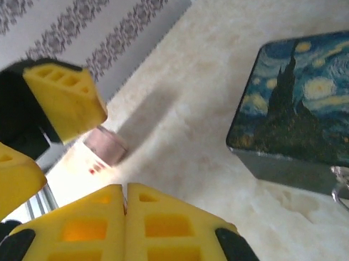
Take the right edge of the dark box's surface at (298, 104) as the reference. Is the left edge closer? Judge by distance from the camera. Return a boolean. false
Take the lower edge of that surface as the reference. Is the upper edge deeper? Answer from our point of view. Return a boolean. true
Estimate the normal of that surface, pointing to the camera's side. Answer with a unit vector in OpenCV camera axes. (-0.52, -0.53, -0.67)
